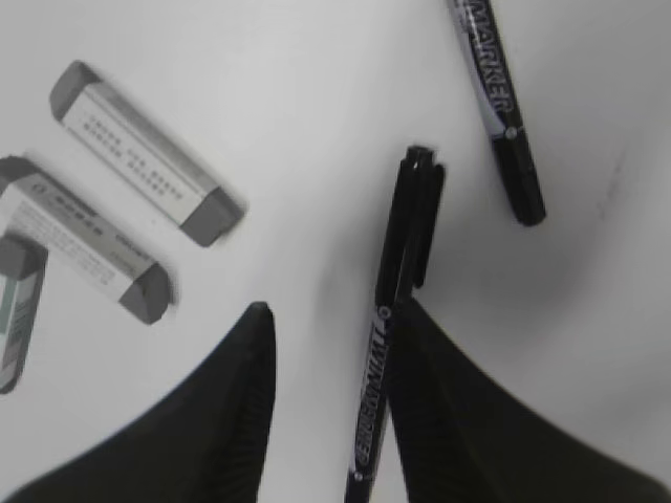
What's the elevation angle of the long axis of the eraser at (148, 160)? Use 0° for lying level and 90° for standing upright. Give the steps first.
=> Ends: left (56, 78); right (228, 231)
Axis, right to left (right, down, forward): [-0.72, -0.67, -0.17]
Up: [-0.10, 0.36, -0.93]
Result: 1 deg
